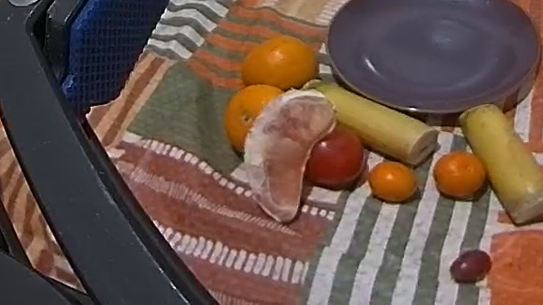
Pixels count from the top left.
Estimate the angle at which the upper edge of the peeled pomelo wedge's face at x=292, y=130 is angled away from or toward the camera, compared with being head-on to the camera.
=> toward by 4 deg
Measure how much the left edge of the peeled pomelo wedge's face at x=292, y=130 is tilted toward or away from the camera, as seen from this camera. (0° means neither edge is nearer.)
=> away by 5 deg
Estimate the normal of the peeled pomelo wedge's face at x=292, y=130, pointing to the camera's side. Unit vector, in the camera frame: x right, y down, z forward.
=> x=-0.11, y=0.11, z=-0.99
